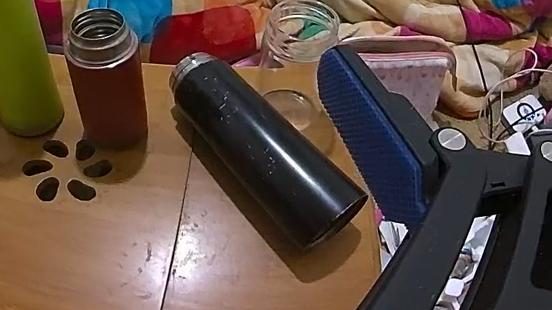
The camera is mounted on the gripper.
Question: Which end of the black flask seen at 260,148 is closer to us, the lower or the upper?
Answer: lower

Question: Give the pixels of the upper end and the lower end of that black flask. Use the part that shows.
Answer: 182,60 and 339,232

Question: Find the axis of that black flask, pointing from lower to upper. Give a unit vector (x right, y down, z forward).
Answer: x=-0.62, y=-0.68, z=0.40

